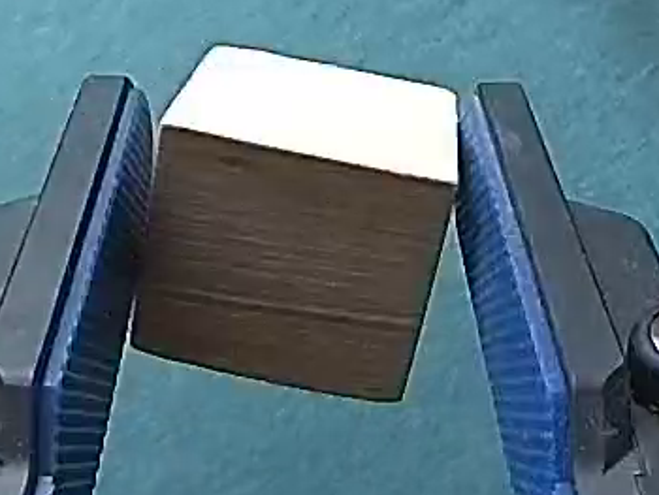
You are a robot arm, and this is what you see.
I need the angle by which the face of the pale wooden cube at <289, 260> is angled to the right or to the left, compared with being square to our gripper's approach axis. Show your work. Normal (right, down, forward): (-0.10, 0.52, -0.85)
Fingers: (-0.04, -0.60, 0.80)
Result: 8 degrees left
